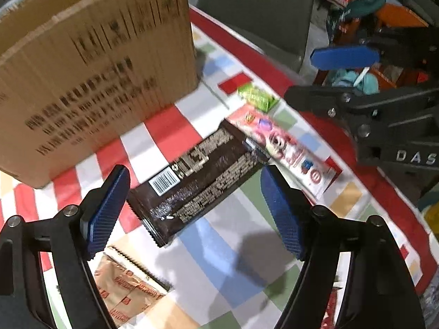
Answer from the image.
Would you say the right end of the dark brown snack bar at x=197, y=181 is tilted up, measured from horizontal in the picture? yes
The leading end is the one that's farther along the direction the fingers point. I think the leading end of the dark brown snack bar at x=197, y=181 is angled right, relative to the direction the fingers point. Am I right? yes
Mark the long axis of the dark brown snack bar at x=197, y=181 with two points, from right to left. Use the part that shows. x=251, y=135 and x=141, y=223
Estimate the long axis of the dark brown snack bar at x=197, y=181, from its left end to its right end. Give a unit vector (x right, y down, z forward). [0.74, -0.63, 0.22]
